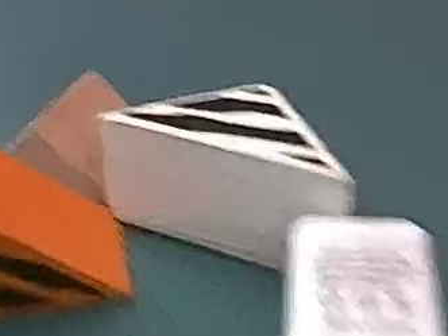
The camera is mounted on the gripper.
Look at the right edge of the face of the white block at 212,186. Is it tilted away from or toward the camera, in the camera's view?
toward the camera
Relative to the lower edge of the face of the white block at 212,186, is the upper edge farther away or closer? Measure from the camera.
closer
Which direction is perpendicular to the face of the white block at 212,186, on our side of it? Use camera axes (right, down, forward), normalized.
x=-0.44, y=0.49, z=-0.76
